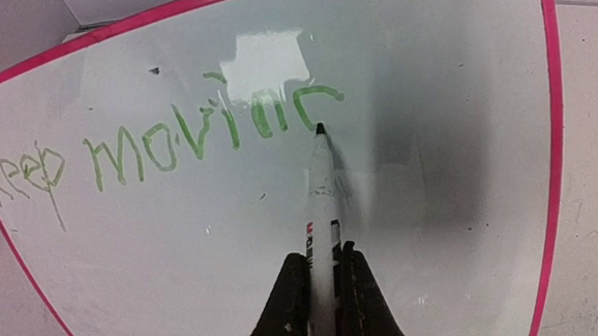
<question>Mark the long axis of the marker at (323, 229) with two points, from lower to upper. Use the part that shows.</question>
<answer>(324, 335) and (321, 123)</answer>
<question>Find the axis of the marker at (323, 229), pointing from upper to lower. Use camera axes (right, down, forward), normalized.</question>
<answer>(-0.05, 0.61, -0.79)</answer>
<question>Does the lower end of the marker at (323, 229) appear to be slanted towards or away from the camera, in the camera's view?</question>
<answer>Towards.</answer>
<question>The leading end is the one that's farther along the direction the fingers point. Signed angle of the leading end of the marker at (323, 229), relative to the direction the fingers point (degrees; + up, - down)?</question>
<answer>-1</answer>
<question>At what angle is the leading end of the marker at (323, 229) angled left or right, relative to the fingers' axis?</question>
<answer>0°.</answer>
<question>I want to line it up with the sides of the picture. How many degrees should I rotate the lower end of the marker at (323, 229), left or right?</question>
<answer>Turn it 1° left.</answer>
